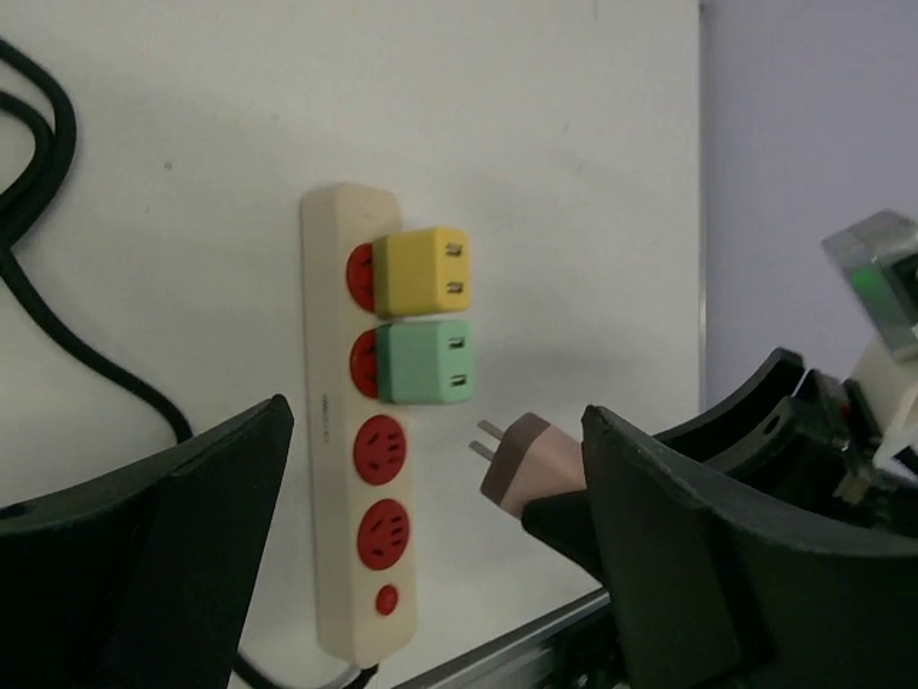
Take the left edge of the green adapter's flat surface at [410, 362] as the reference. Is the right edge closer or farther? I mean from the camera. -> closer
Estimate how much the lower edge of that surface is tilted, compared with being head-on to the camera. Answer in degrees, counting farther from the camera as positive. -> 4
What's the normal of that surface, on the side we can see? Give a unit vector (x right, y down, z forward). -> (-0.56, 0.03, -0.83)
